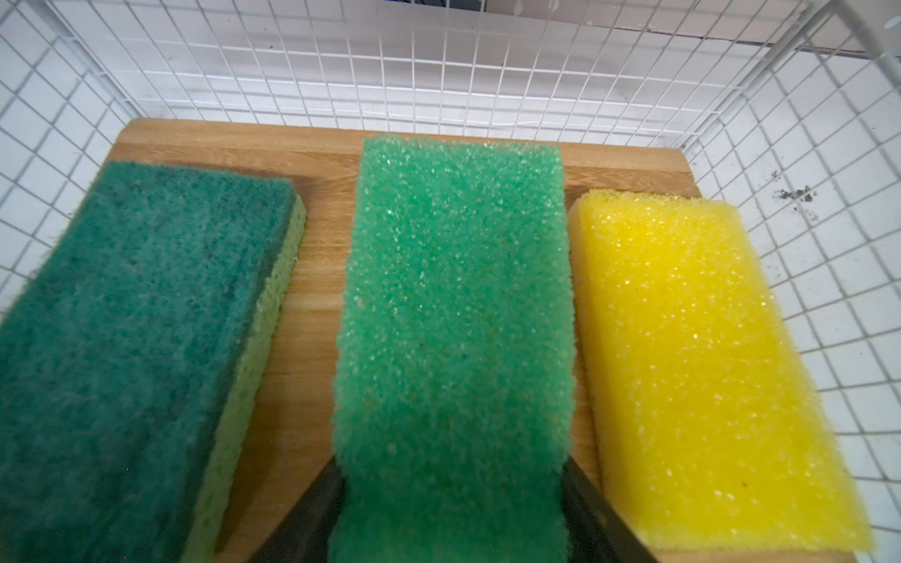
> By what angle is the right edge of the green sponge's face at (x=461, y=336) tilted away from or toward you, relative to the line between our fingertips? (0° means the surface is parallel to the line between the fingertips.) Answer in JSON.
{"direction": "away", "degrees": 3}
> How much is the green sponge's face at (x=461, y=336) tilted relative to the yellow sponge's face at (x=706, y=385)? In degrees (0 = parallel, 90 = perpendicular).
5°
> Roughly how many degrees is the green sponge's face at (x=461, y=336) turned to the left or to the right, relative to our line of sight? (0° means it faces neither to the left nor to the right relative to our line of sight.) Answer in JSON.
{"direction": "right", "degrees": 6}
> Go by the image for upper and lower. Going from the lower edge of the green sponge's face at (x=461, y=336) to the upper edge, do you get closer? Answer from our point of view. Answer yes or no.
no
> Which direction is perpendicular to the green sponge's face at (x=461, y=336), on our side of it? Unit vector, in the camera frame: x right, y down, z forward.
(0.07, -0.32, -0.94)
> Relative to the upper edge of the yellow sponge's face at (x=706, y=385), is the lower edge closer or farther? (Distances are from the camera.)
closer
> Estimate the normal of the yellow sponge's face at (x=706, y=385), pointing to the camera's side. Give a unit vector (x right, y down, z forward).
(0.06, -0.41, -0.91)
